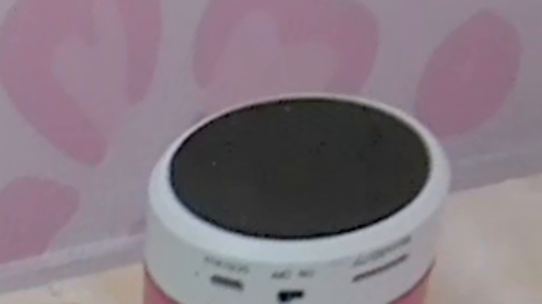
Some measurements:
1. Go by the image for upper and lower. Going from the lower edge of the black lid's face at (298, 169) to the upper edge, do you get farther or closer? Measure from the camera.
farther
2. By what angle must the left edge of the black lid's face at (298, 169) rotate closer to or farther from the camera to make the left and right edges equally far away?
turn it 6° farther from the camera
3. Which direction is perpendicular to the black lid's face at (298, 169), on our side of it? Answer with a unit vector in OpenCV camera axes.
[0.04, -0.86, -0.52]
